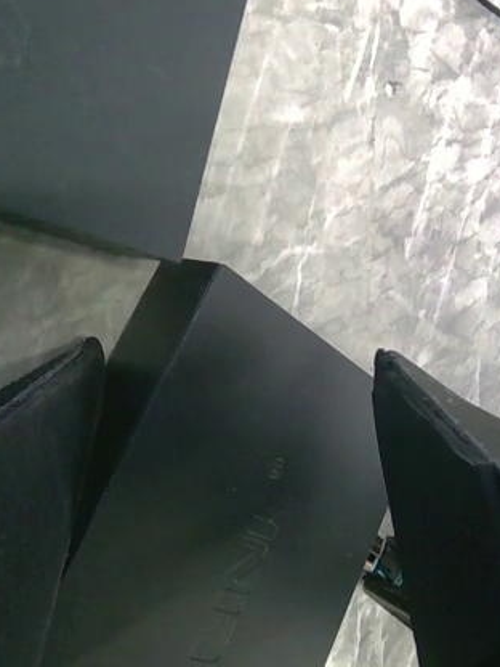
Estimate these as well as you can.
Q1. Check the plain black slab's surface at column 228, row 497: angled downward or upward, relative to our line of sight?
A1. Down

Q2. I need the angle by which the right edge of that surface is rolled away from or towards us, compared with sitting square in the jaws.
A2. Away by 43 deg

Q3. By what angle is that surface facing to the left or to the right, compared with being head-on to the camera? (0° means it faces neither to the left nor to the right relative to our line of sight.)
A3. Right by 43 deg

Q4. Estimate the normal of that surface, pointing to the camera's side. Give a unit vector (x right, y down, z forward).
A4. (0.66, 0.16, -0.73)

